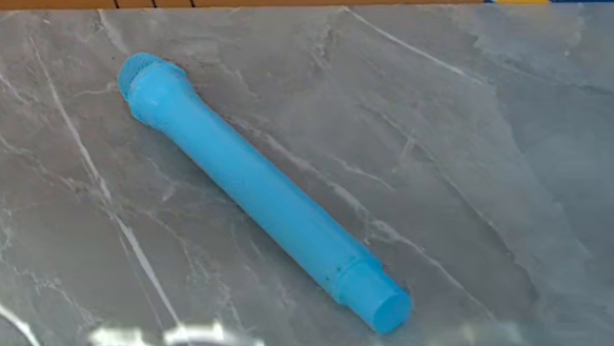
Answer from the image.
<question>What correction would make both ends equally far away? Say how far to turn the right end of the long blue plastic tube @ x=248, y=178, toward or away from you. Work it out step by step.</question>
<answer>Ends: right x=403, y=323; left x=125, y=63
Axis, left to right (right, down, forward): (0.64, 0.54, -0.54)
Result: Turn it 36° away from me.</answer>
